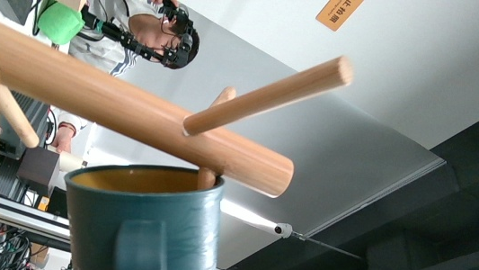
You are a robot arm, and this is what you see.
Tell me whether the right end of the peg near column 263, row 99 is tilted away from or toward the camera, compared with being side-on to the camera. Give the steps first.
Ends: right column 352, row 67; left column 184, row 129
Axis, left to right (right, down, forward): x=0.74, y=-0.21, z=-0.64
Result: Toward the camera

